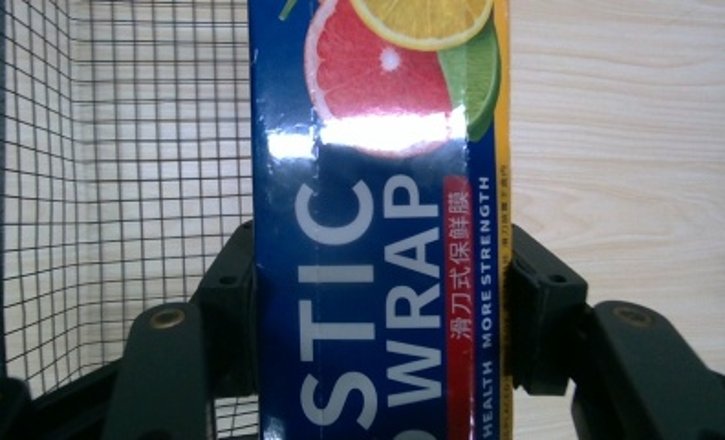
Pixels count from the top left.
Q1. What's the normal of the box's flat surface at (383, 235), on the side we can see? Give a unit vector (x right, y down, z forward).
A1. [0.04, 0.00, -1.00]

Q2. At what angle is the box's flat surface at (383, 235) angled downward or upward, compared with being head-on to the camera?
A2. 2 degrees down

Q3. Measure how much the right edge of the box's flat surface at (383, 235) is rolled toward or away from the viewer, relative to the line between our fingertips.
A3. 1 degree toward

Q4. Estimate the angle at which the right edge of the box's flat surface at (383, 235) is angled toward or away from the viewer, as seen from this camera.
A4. 5 degrees away

